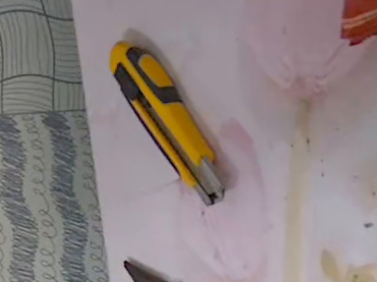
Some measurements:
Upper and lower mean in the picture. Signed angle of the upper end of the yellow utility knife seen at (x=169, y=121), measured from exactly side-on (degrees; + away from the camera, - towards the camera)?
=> 31
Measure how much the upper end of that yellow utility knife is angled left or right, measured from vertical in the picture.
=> Left by 31 deg.
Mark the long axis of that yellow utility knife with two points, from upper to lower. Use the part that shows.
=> (x=120, y=41) and (x=217, y=201)
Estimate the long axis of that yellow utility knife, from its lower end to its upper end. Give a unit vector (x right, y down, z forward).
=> [-0.48, -0.74, 0.48]
